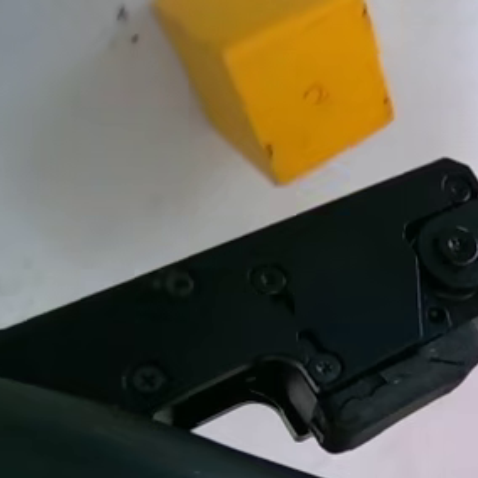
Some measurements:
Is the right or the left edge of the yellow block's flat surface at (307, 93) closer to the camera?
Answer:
the left edge
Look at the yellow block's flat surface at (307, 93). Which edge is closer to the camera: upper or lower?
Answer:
the upper edge
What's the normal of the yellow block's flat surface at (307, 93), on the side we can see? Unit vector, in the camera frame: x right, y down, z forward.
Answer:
x=0.44, y=0.48, z=-0.76
